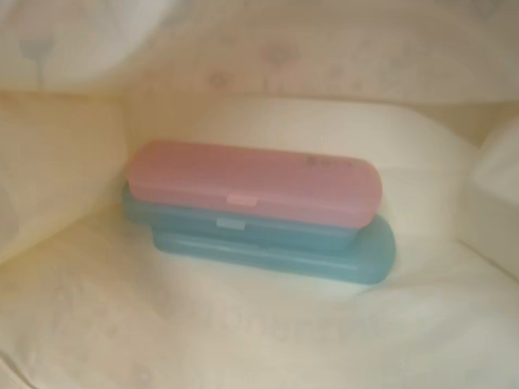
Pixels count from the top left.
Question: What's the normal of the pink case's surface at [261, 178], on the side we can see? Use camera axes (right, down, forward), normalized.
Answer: (0.07, -0.78, -0.63)

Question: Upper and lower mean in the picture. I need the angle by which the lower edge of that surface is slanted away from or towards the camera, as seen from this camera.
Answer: Towards the camera by 53 deg

